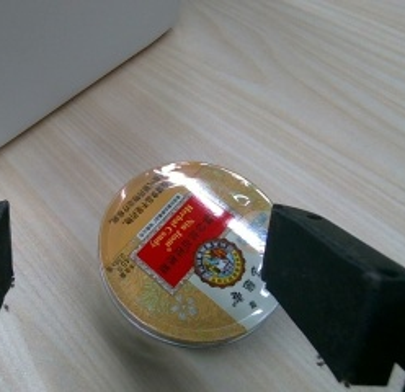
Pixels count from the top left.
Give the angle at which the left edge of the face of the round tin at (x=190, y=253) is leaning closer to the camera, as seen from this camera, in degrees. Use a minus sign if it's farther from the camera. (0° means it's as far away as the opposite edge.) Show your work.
Normal (right, down, forward): x=0.15, y=-0.46, z=-0.88
Result: 7

